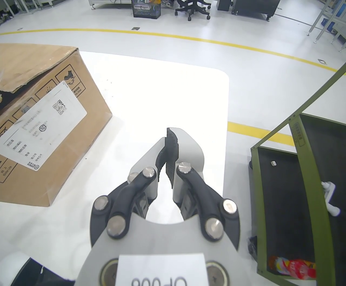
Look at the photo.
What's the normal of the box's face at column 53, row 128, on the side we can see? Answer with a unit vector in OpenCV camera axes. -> [0.95, 0.30, -0.12]
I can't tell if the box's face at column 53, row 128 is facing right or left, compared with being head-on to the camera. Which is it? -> right
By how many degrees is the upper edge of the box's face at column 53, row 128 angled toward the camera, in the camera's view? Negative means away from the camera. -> 19
